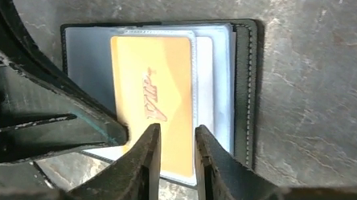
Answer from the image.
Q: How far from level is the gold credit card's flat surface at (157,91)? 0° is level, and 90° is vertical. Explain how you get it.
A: Normal (right, down, forward): [-0.48, 0.26, -0.84]
Up: [-0.56, 0.17, -0.81]
Result: 7 degrees
